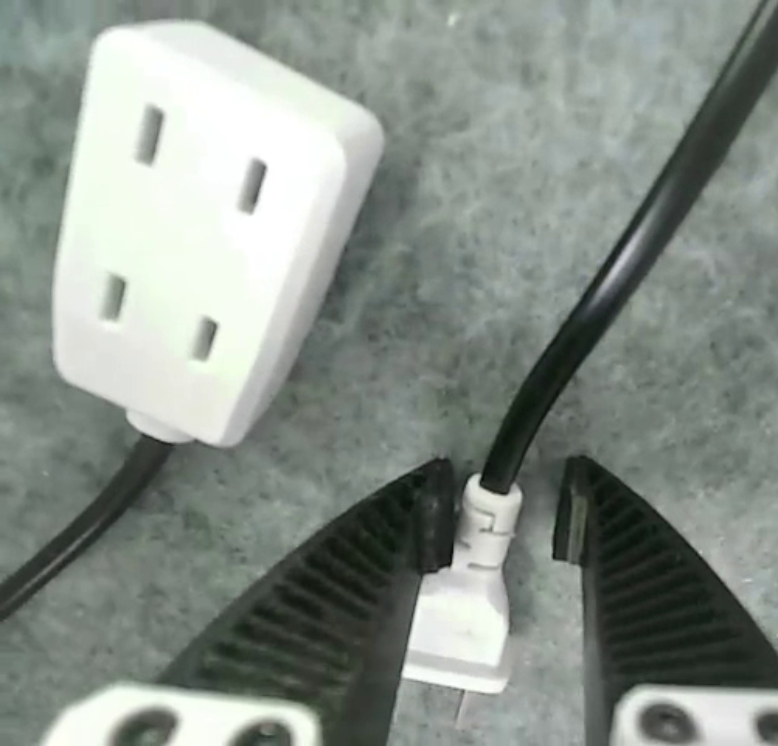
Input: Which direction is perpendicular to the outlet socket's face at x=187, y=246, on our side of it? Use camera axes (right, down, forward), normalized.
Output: [-0.24, 0.45, -0.86]
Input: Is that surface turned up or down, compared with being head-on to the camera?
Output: Down.
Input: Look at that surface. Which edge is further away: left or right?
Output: Left.
